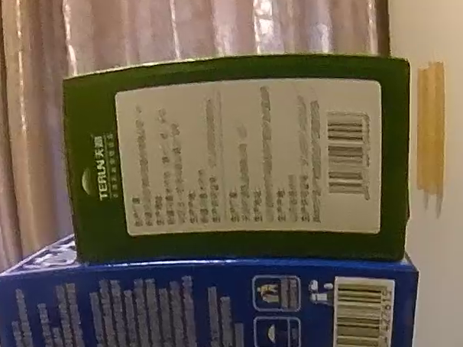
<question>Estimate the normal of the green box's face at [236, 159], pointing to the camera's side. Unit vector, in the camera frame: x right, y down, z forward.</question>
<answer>[-0.15, 0.08, -0.99]</answer>
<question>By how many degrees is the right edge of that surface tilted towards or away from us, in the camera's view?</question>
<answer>8 degrees towards</answer>
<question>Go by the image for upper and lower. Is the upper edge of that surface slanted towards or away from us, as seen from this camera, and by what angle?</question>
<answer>3 degrees towards</answer>
